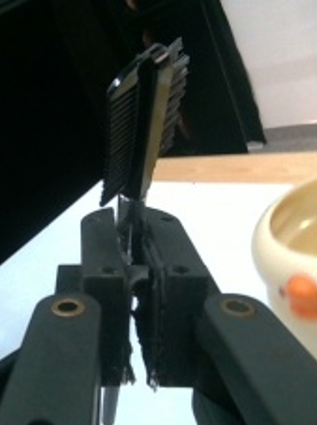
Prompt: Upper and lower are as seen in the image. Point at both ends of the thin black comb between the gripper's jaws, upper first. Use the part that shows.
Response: 165,36 and 118,208

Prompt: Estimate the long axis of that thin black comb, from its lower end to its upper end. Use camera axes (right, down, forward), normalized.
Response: [0.28, -0.85, -0.45]

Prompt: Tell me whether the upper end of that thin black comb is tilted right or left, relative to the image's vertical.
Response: Right

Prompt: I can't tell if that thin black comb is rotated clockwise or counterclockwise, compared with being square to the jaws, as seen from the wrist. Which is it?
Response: Clockwise

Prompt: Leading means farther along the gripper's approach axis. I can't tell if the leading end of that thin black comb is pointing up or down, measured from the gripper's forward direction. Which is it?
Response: Down

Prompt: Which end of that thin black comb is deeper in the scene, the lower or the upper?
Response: The lower end

